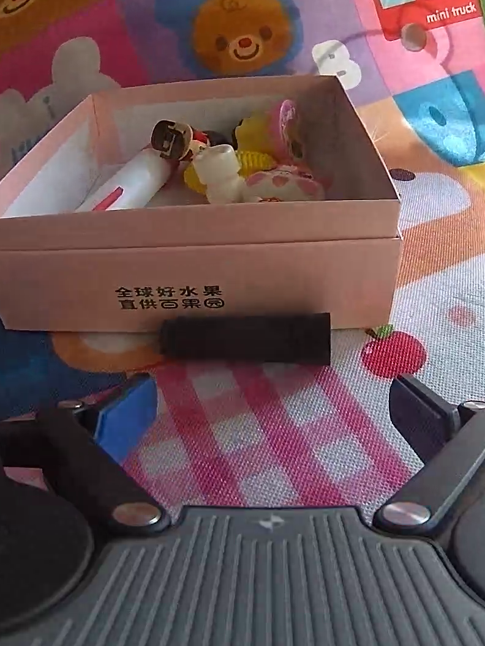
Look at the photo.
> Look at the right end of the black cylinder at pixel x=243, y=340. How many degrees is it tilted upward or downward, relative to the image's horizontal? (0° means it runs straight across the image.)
0 degrees
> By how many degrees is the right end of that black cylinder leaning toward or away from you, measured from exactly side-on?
toward me by 9 degrees
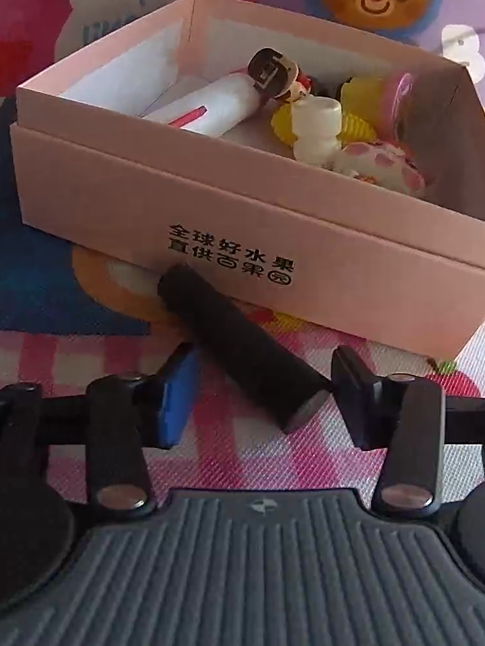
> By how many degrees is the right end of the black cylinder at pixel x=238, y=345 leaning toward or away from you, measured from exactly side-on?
toward me by 32 degrees
